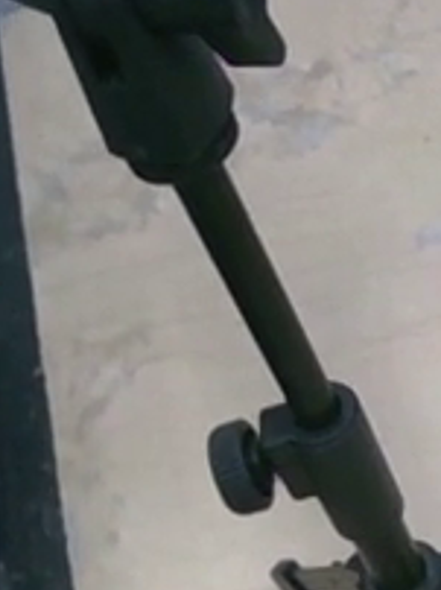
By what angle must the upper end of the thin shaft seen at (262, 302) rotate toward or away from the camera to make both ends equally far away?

Turn it away from the camera by 44°.

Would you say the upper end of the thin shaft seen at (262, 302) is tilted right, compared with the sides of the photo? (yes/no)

No.

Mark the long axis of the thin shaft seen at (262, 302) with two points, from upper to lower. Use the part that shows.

(196, 172) and (324, 426)

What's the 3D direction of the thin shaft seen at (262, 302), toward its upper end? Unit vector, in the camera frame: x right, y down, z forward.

x=-0.35, y=-0.66, z=-0.67

